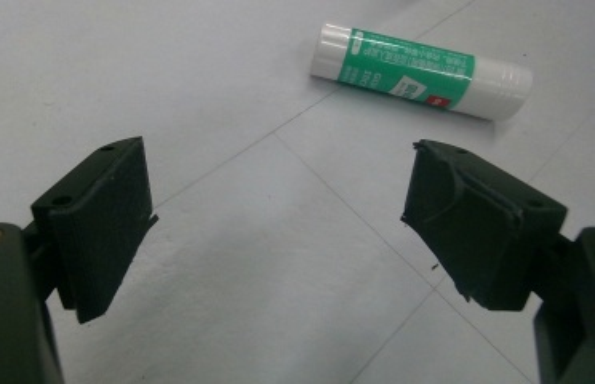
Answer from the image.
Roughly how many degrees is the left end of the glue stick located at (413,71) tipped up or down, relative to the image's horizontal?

Up by 15 deg.

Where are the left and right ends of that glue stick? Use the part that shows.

(317,47) and (525,101)

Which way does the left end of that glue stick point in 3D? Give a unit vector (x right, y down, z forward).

x=-0.96, y=-0.29, z=-0.01

